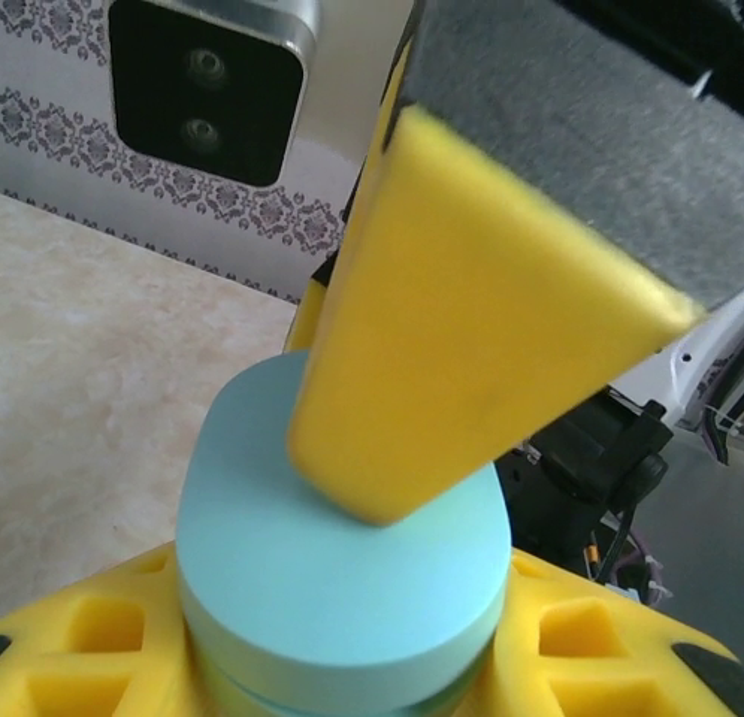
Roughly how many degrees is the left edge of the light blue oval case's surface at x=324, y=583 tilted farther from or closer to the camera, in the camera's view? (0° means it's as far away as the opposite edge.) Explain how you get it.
Normal (right, down, forward): x=0.11, y=-0.78, z=-0.61
Result: closer by 4°

